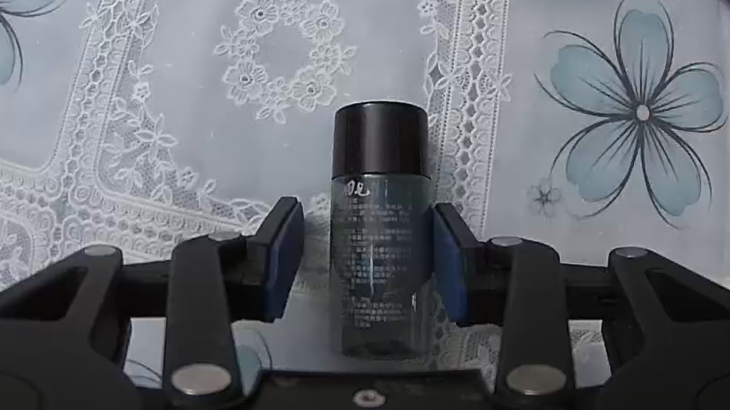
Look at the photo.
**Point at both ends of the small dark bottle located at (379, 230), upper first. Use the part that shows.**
(383, 101) and (374, 358)

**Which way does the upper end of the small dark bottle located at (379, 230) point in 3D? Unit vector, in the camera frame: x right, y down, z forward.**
x=0.04, y=-0.99, z=0.11

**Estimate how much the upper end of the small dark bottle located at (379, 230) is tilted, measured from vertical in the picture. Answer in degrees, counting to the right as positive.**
2

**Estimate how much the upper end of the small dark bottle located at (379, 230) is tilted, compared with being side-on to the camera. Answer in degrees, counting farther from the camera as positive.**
4

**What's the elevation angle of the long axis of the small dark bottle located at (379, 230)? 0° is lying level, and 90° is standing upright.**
2°

